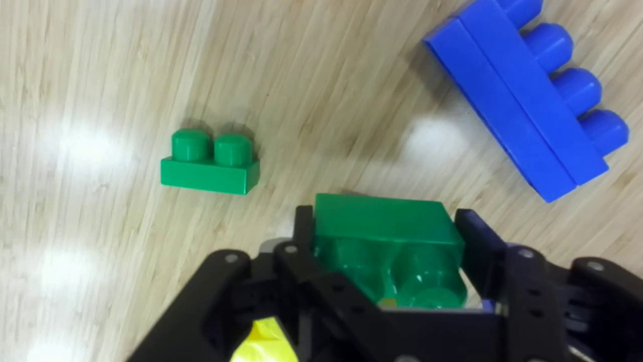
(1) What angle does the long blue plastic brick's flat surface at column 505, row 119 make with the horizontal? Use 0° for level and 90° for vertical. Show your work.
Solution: Normal (right, down, forward): (-0.15, 0.40, -0.90)
Up: (-0.11, 0.41, -0.91)
Result: 2 degrees
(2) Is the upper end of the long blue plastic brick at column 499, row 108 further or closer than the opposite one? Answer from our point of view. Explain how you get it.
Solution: Ends: upper column 440, row 24; lower column 561, row 196
Axis, lower to upper (right, down, forward): (-0.65, -0.73, -0.22)
Result: closer
